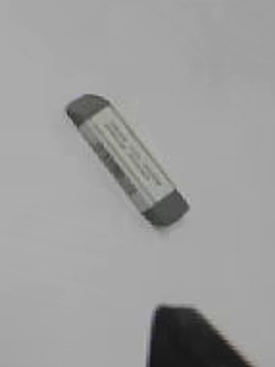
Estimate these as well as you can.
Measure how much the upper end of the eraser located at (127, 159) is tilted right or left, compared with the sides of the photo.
37° left.
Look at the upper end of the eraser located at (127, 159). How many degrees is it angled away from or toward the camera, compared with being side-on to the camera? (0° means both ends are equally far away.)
5° away from the camera.
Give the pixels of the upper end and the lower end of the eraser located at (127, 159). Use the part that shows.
(80, 97) and (175, 222)
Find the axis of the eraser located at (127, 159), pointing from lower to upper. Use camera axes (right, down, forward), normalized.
x=-0.60, y=-0.80, z=0.06
